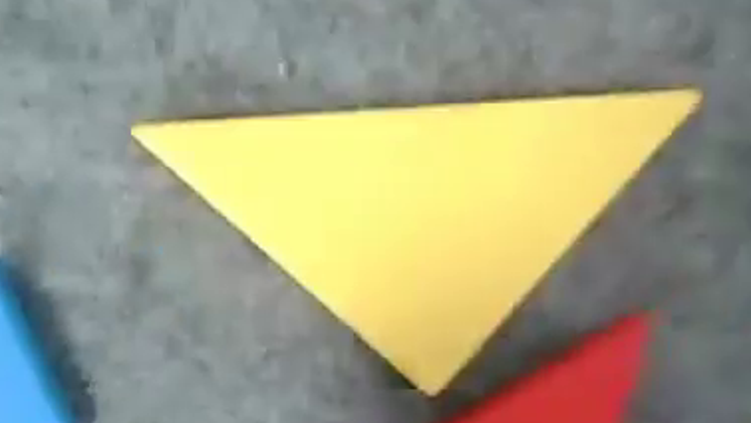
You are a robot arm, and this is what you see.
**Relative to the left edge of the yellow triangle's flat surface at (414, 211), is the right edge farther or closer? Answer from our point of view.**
Farther.

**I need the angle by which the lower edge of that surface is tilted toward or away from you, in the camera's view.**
3° toward me.

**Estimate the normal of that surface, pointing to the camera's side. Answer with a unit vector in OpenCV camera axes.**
x=0.13, y=-0.06, z=-0.99

